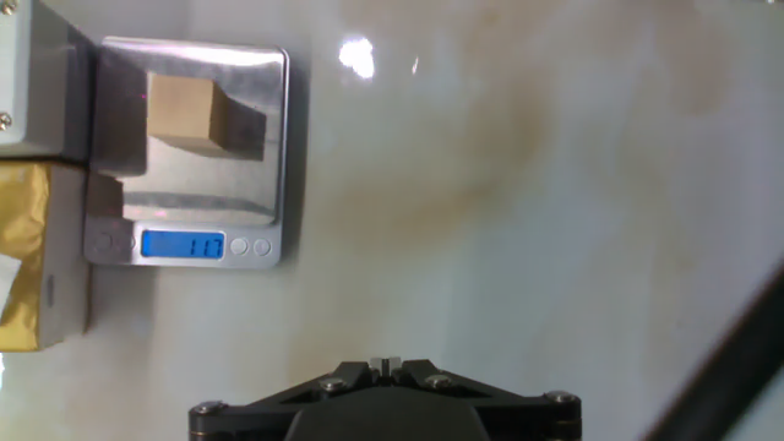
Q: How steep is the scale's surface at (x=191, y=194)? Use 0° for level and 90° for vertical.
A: 1 degree
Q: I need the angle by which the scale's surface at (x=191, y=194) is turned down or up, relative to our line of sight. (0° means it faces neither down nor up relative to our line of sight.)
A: up by 5 degrees
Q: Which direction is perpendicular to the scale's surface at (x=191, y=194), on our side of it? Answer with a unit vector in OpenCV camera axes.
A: (0.07, -0.04, -1.00)
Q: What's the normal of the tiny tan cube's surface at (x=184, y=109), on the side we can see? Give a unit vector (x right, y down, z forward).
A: (0.05, -0.05, -1.00)
